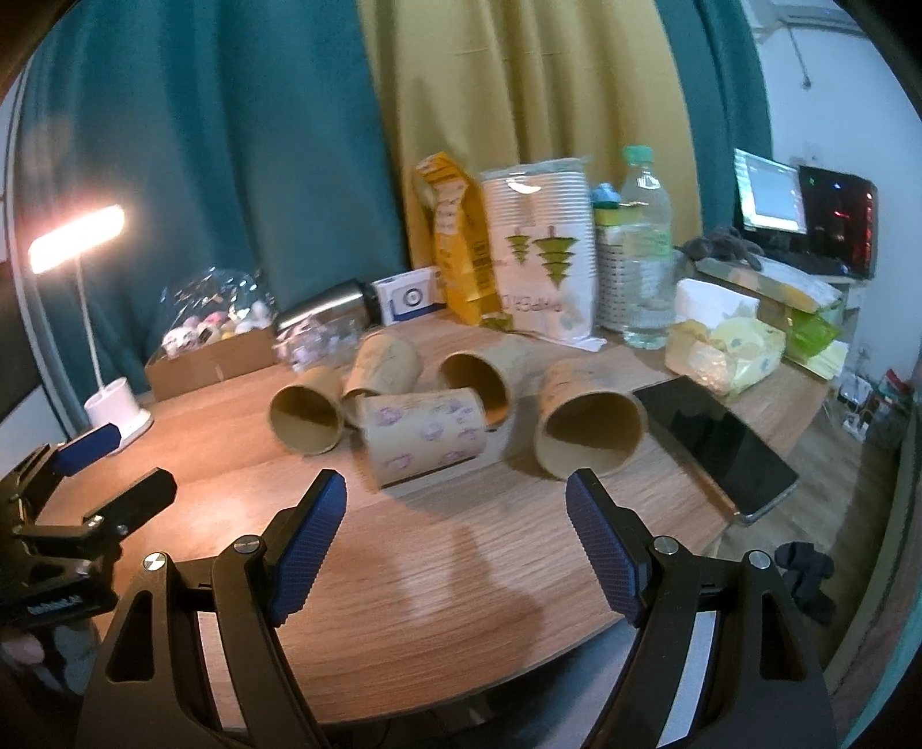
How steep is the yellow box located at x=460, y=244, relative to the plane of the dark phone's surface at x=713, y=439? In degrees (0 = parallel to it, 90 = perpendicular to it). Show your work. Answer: Ends: upper x=438, y=153; lower x=480, y=336
Axis, lower to upper (right, down, forward): (-0.21, -0.95, -0.22)
Other normal: (-0.18, -0.86, -0.48)
Result: 74 deg
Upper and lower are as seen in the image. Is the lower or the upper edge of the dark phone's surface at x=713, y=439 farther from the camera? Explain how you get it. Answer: Normal (right, down, forward): (-0.18, -0.86, -0.48)
Result: upper
